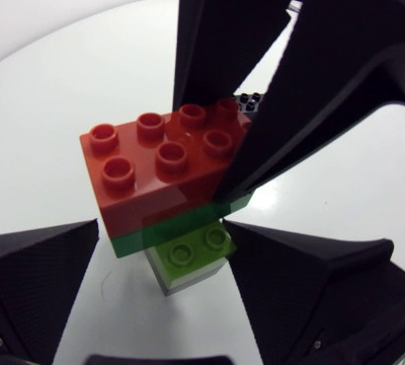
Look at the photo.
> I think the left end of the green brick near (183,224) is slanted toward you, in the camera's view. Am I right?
yes
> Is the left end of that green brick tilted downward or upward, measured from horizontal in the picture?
down
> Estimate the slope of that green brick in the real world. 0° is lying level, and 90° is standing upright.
6°
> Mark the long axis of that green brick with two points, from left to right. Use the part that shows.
(113,249) and (252,195)
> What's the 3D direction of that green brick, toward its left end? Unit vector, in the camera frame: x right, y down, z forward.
(-0.85, 0.29, -0.44)
